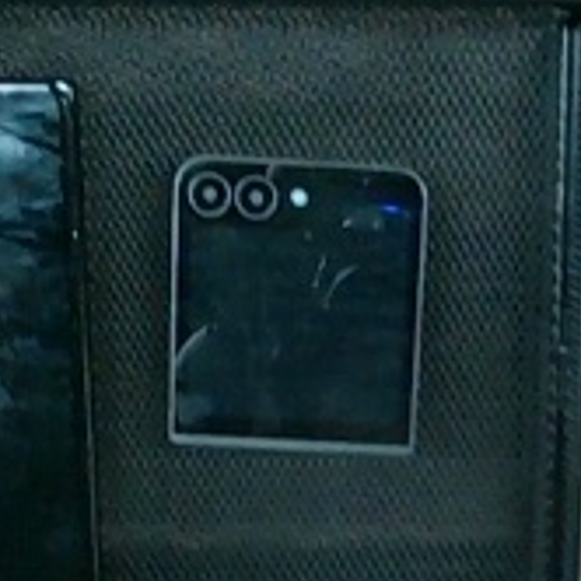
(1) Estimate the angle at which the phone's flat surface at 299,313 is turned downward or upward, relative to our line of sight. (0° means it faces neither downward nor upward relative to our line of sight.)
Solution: 7 degrees down
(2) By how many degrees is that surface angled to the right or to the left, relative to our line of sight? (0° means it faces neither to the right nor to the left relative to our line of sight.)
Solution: 8 degrees left
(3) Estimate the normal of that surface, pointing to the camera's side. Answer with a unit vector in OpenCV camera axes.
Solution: x=-0.14, y=0.10, z=-0.98
